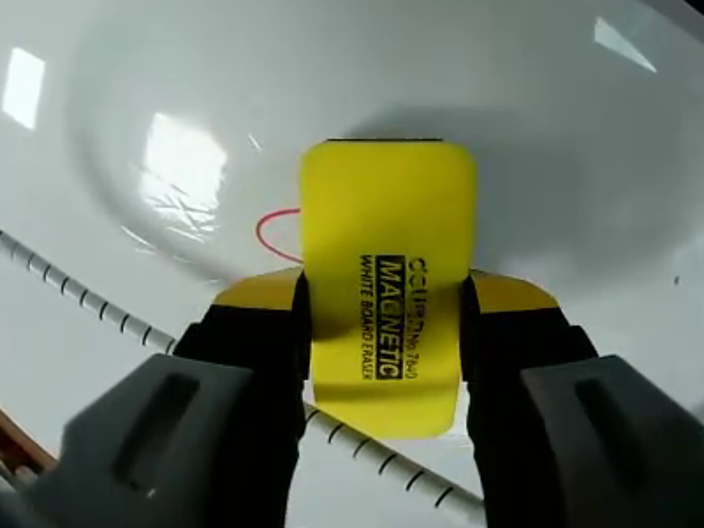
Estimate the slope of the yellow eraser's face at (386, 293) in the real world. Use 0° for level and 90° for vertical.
4 deg
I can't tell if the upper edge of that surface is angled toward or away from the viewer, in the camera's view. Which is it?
Toward
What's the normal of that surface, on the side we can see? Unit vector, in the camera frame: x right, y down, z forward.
(-0.06, 0.34, -0.94)
